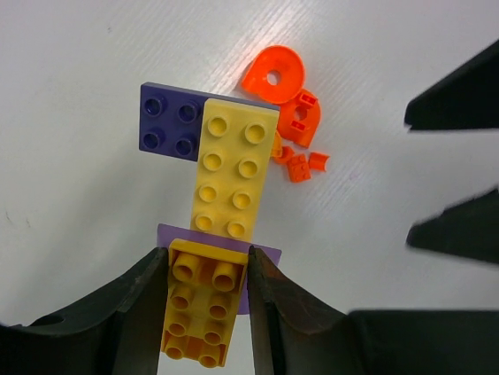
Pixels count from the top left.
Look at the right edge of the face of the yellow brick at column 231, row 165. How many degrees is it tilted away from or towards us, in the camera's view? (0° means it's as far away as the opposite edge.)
5 degrees towards

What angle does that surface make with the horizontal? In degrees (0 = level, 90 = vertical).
21 degrees

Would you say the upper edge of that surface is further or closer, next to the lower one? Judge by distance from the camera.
closer

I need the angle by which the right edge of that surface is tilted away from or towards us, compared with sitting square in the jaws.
6 degrees towards

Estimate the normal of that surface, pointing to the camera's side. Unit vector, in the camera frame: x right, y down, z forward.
x=-0.03, y=0.35, z=-0.94

